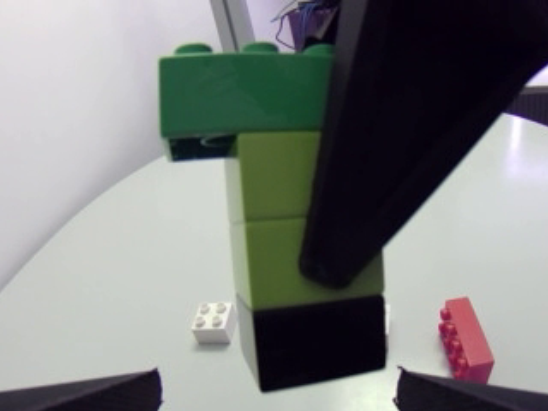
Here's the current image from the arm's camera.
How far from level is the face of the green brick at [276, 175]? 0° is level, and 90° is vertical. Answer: 62°.
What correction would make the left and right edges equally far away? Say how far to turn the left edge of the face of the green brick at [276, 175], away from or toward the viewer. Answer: Turn it 12° away from the viewer.
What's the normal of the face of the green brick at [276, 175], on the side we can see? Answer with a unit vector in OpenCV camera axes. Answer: [0.20, -0.04, -0.98]
